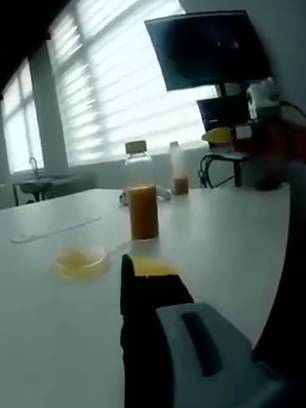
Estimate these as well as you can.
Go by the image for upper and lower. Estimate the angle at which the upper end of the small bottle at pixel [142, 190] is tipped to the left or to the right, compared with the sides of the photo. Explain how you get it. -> Ends: upper [135, 141]; lower [145, 240]
Result: left by 6 degrees
